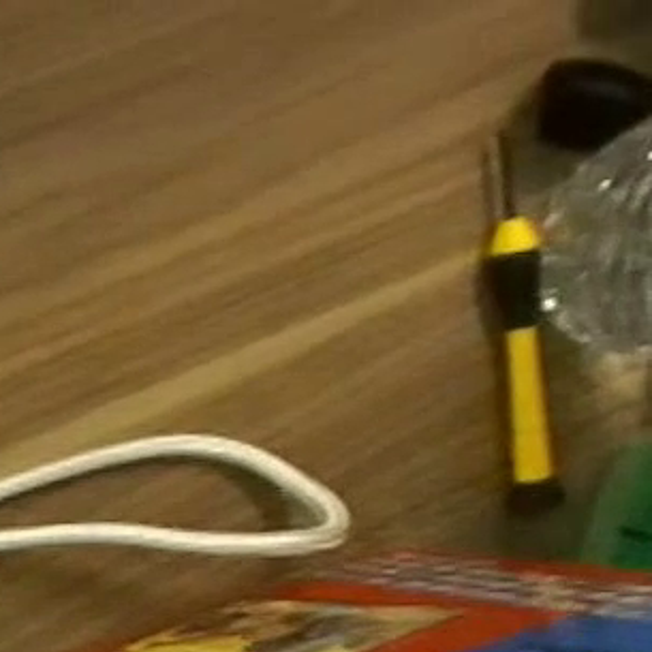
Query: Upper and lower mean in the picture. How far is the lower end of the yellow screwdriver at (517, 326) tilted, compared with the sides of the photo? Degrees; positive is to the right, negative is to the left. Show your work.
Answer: Ends: lower (536, 512); upper (498, 134)
Result: 6
